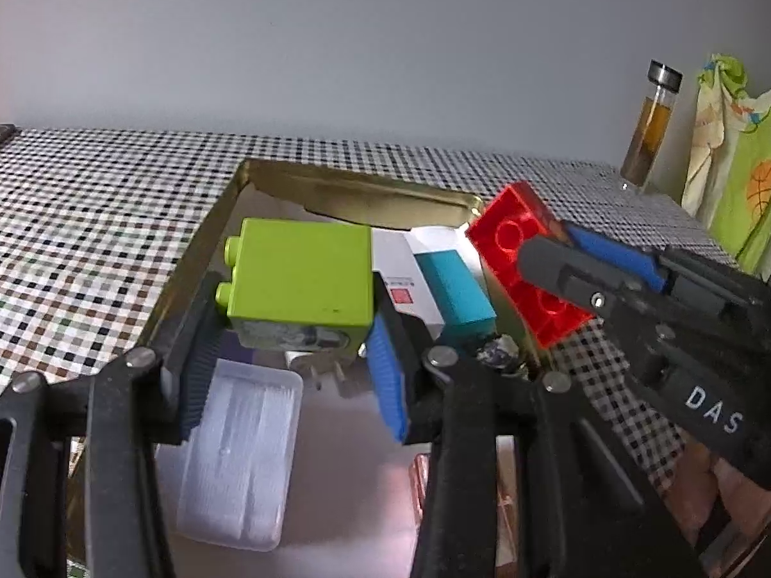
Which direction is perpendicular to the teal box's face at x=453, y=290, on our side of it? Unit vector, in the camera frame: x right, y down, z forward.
x=0.19, y=-0.70, z=-0.69
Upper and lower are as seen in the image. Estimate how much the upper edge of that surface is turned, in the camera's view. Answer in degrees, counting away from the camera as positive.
47
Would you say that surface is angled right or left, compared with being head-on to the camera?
right
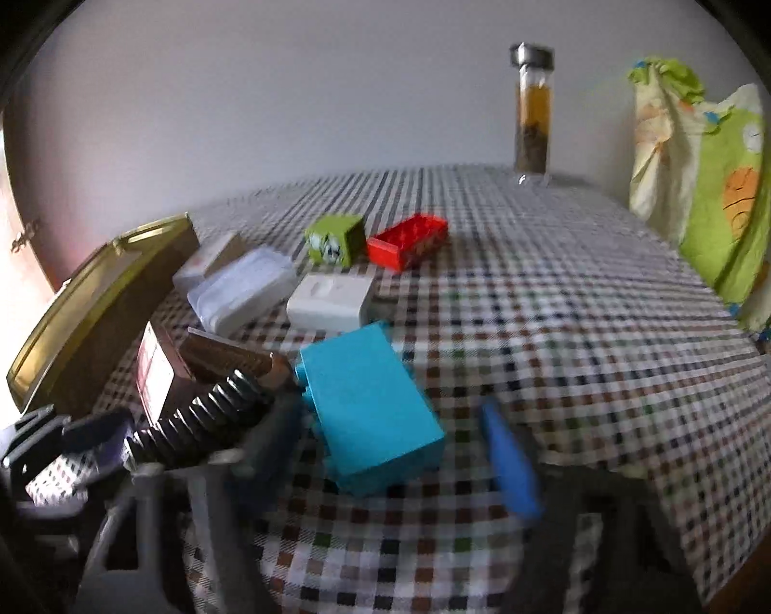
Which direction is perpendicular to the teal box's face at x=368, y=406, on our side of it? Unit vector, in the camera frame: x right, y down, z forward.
x=-0.11, y=-0.75, z=-0.66
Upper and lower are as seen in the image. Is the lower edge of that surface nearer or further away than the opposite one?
nearer
